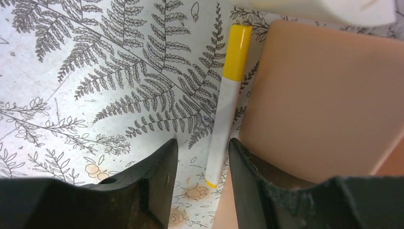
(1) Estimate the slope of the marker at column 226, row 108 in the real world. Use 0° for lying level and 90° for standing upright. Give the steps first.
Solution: Ends: upper column 242, row 25; lower column 210, row 187
Axis, lower to upper (right, down, forward): [0.12, -0.86, -0.49]
Up: [0.19, 0.49, -0.85]
Result: 1 degree.
